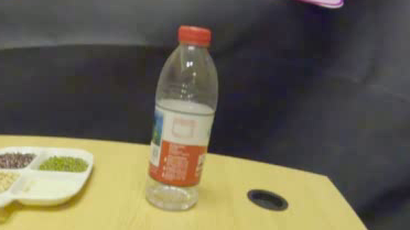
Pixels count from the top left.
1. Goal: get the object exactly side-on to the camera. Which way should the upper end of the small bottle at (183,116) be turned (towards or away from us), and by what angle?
turn it away from us by 8 degrees
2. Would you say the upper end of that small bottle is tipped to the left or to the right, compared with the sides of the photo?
to the right
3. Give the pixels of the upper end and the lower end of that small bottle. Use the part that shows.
(195,26) and (167,209)
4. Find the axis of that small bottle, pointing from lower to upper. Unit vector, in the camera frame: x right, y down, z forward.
(0.17, -0.98, -0.11)
